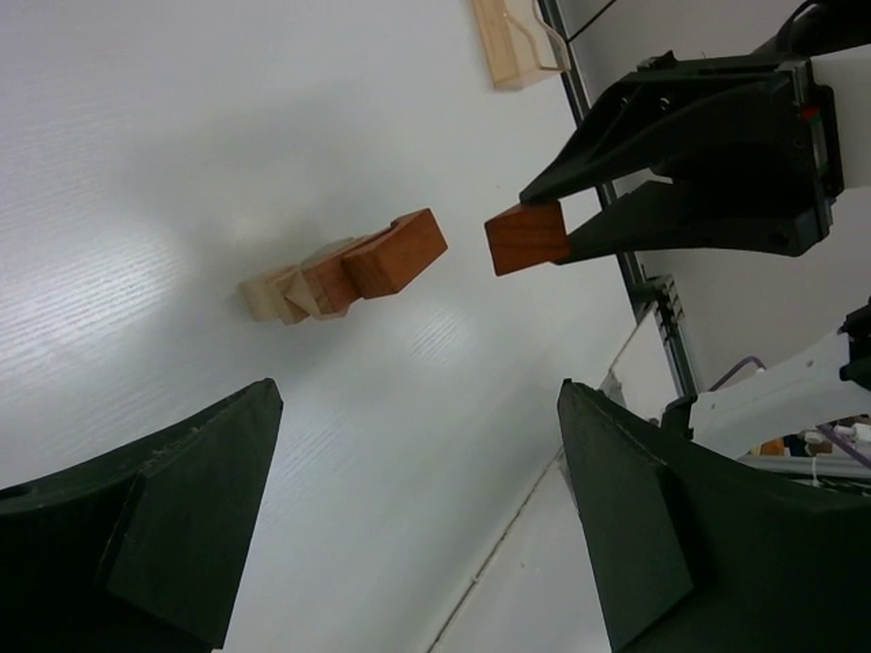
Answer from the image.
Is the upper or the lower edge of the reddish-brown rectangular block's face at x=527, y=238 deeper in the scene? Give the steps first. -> Normal (right, down, forward): [0.25, 0.29, -0.93]
Result: lower
